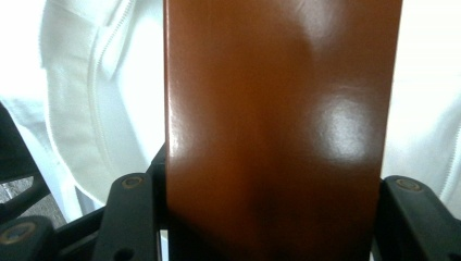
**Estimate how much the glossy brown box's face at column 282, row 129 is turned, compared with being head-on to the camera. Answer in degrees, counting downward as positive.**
9

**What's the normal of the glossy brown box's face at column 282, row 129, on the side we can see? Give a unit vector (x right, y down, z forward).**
[-0.04, 0.15, -0.99]

